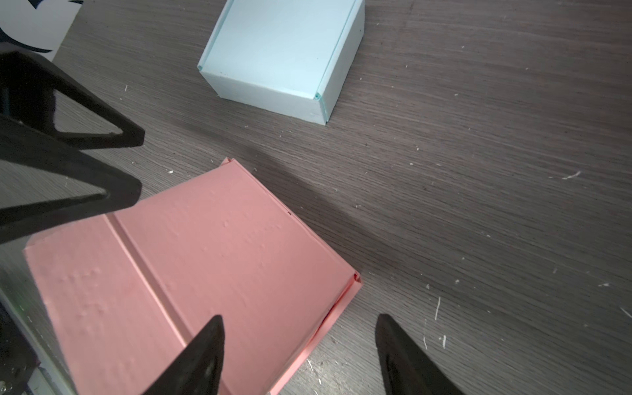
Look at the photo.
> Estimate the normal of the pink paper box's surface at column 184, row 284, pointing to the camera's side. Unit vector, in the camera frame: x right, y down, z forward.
x=0.24, y=-0.68, z=-0.69
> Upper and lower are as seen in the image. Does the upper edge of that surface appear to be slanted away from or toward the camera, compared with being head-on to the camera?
Away
